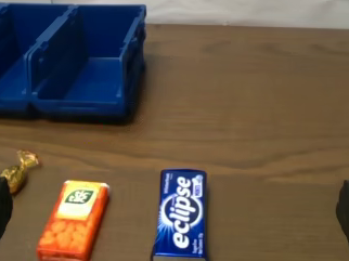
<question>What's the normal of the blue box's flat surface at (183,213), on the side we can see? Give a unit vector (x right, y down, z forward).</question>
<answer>(0.00, -0.76, -0.65)</answer>
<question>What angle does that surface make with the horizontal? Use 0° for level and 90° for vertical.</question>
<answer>1°</answer>
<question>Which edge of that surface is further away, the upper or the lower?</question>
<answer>upper</answer>
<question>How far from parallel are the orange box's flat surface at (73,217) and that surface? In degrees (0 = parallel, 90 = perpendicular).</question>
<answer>1°</answer>
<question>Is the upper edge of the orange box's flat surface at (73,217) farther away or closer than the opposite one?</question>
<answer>farther away</answer>
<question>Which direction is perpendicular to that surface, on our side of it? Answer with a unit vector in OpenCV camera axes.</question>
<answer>(-0.02, -0.76, -0.65)</answer>
